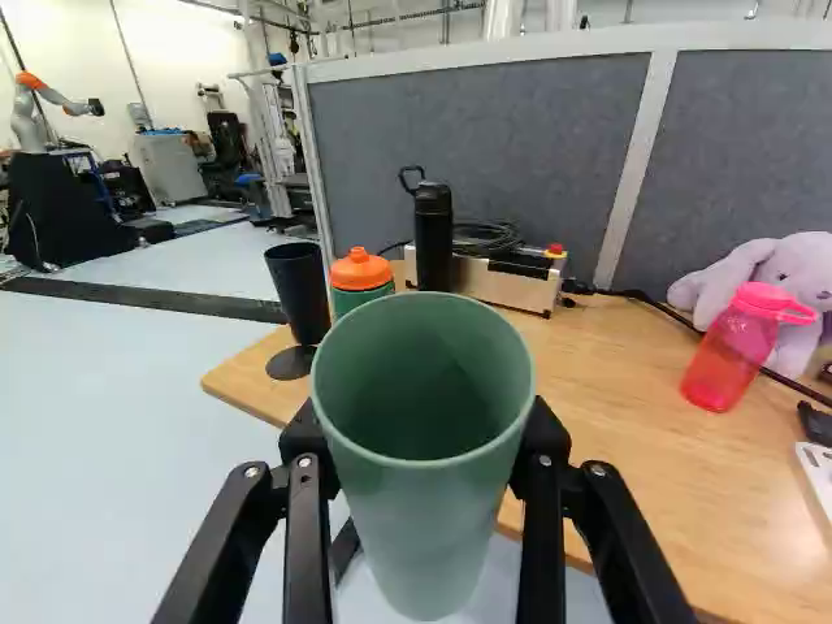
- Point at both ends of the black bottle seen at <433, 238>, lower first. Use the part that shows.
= <436, 292> and <430, 179>
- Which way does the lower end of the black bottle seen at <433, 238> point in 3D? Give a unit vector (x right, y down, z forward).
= (0.08, 0.89, 0.45)
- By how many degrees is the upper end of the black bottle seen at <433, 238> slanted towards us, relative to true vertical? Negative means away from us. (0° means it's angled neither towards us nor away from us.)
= -3
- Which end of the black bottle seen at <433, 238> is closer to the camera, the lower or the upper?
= Upper.
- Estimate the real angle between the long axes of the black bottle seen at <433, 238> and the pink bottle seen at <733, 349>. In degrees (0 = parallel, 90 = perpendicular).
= 5 deg.
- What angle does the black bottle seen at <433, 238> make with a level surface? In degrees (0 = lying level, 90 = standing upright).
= 86 deg.
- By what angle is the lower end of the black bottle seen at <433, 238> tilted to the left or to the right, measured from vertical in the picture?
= 3 deg right.
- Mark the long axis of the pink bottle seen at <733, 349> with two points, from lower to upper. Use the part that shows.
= <699, 407> and <770, 285>
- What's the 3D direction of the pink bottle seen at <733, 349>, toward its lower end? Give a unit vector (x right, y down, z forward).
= (0.00, 0.89, 0.46)
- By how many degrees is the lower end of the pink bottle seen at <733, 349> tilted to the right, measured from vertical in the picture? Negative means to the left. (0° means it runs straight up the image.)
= -30
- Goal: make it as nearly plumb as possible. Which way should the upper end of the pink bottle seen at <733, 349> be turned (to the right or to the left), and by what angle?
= Turn it 1 deg right.
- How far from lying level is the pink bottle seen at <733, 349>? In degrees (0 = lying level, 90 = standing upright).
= 87 deg.
